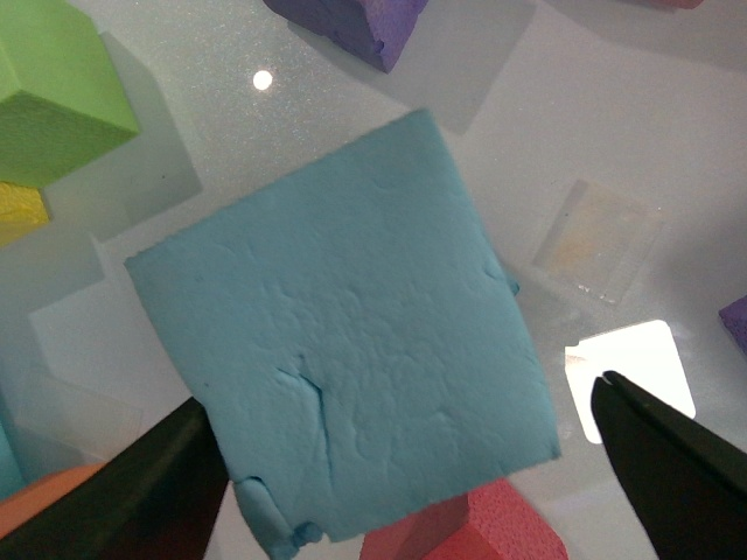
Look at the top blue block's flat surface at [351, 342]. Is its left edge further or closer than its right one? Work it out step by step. Normal (right, down, forward): x=-0.15, y=0.02, z=-0.99
Result: further
